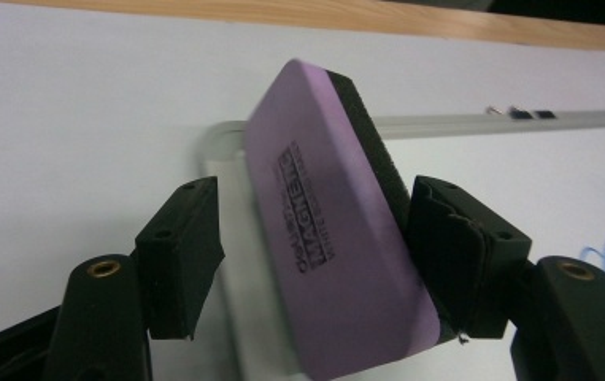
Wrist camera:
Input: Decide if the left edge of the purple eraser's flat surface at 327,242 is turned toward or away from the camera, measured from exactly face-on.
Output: away from the camera
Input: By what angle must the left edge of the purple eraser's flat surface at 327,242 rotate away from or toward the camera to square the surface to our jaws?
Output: turn it 52 degrees toward the camera
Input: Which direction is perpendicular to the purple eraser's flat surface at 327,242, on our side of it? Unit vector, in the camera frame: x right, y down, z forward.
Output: x=-0.75, y=-0.06, z=-0.66
